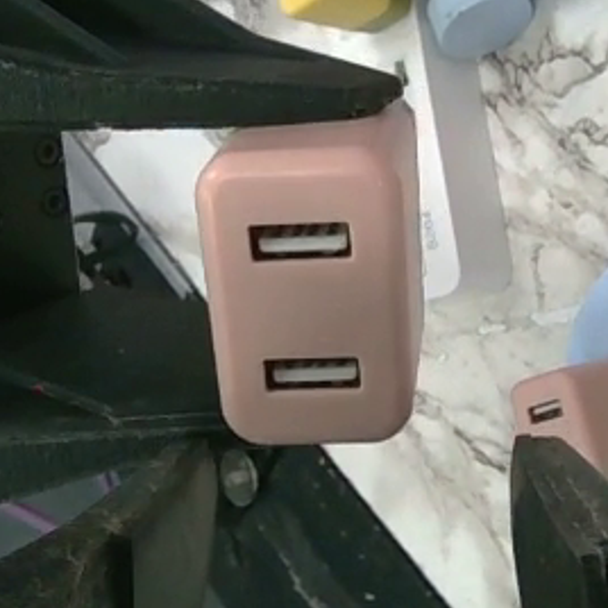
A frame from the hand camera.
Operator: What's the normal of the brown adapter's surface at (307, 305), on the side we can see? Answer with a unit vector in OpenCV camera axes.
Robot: [-0.14, 0.36, -0.92]
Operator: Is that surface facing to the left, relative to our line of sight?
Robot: Yes.
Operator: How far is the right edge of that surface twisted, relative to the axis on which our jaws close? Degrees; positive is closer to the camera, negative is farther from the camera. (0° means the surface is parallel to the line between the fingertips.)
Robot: 3
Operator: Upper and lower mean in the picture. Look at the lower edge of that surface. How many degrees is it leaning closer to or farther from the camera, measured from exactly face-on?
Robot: 21° farther from the camera.
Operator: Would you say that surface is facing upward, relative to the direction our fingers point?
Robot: Yes.
